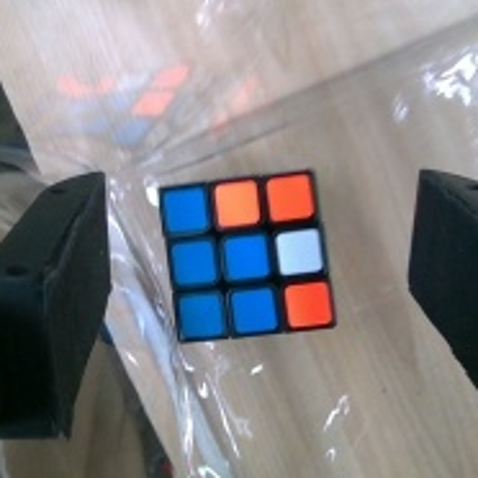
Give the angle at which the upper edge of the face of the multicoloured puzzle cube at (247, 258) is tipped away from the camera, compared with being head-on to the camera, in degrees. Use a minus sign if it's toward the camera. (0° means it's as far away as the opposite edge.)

-10

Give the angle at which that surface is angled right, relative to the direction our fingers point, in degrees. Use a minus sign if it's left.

-9

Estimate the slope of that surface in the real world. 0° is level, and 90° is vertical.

1°

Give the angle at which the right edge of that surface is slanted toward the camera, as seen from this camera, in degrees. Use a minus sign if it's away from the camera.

5

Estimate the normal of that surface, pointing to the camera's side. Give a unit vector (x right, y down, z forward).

(-0.09, 0.14, -0.99)

